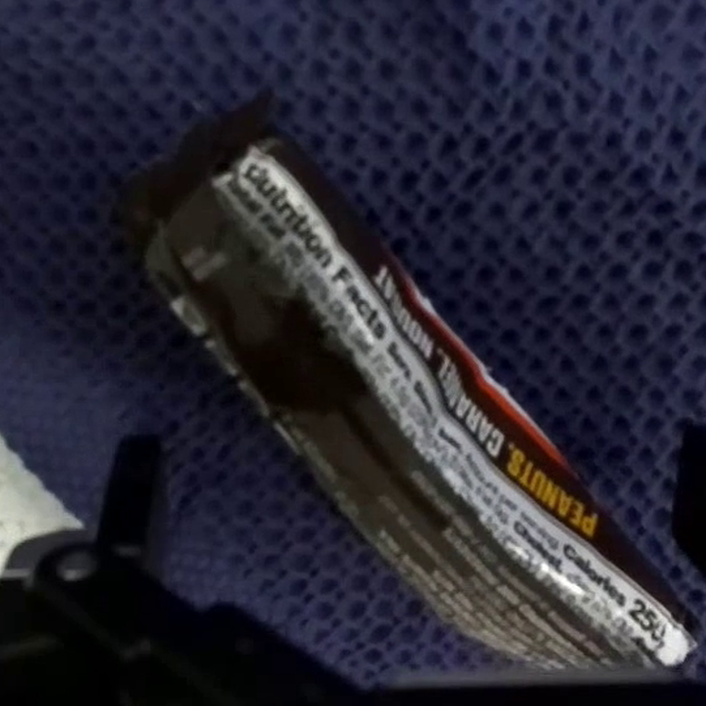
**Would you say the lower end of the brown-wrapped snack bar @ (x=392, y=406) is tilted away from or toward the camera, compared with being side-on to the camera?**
Away.

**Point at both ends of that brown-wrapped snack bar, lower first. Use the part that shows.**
(x=639, y=694) and (x=170, y=147)

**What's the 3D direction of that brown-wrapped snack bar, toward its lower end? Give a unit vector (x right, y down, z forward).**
x=0.62, y=0.73, z=0.29

